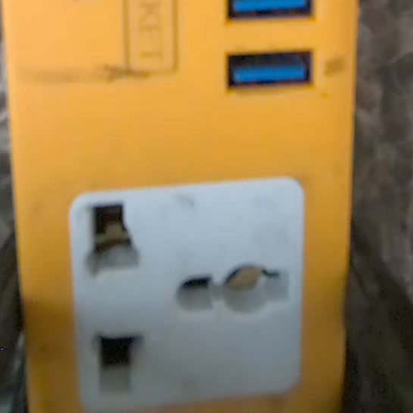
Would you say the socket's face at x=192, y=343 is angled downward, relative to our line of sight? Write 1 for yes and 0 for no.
1
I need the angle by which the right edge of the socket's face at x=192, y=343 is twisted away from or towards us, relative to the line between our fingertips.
5 deg away from us
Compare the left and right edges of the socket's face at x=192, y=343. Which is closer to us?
the left edge
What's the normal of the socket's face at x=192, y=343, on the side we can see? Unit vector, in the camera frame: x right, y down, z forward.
(0.14, 0.52, -0.84)
